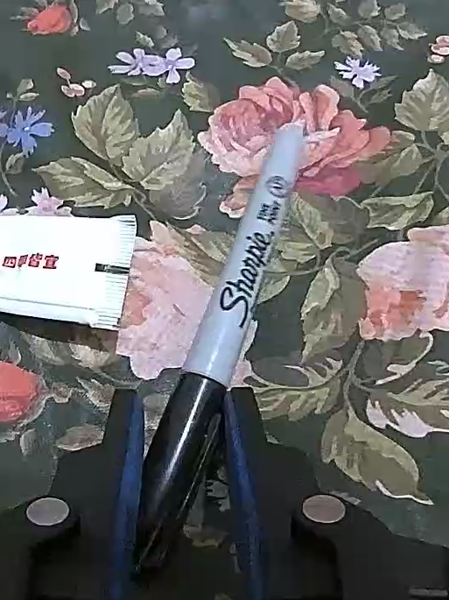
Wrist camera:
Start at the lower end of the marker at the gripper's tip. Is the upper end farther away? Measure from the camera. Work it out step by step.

Ends: upper <294, 122>; lower <134, 569>
Axis, lower to upper (right, down, forward): x=0.30, y=-0.84, z=0.45
Result: yep

